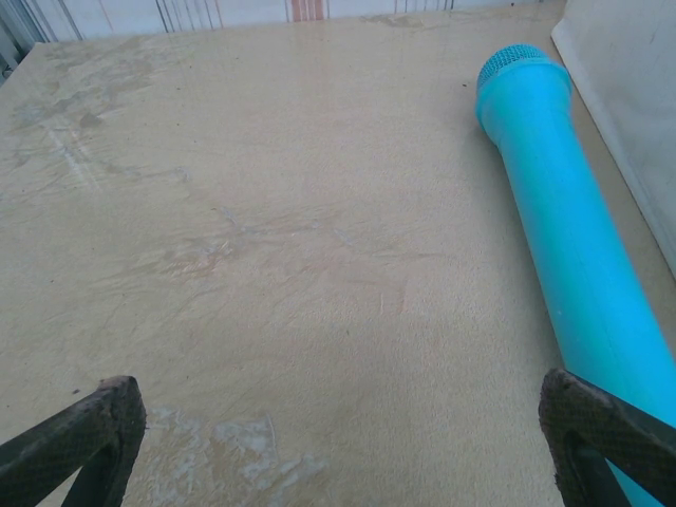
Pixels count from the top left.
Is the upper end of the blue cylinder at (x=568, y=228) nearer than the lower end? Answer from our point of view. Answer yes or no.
no
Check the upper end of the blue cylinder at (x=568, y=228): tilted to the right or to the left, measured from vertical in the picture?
to the left
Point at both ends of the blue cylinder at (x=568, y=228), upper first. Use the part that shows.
(x=500, y=50) and (x=644, y=428)
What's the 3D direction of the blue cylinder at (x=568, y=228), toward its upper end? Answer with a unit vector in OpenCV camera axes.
(0.01, -0.83, 0.55)
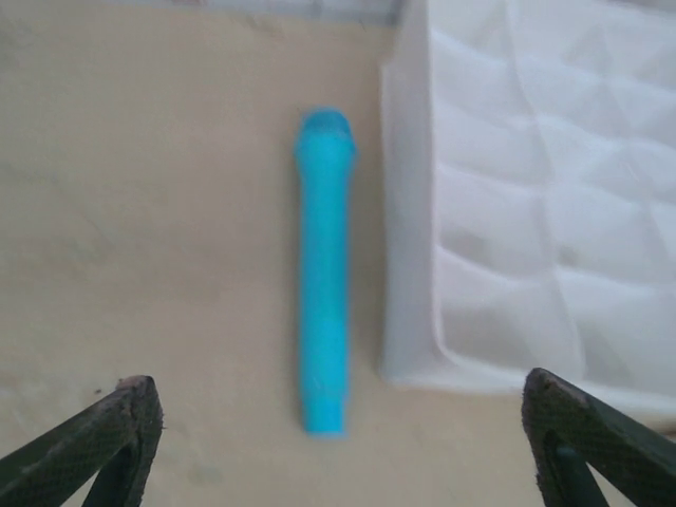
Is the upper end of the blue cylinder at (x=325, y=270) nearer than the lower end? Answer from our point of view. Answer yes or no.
no
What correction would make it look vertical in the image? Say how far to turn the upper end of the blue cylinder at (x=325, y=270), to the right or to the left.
0°
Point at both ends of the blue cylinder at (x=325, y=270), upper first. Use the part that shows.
(x=326, y=109) and (x=325, y=436)
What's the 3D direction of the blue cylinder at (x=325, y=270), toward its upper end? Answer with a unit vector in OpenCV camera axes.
(0.00, -0.94, 0.33)
